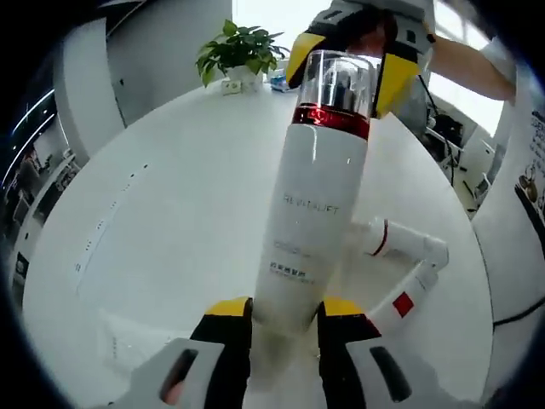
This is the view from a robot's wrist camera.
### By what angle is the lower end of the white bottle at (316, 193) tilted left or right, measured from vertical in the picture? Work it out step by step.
Ends: lower (275, 332); upper (342, 53)
Result: 13° left

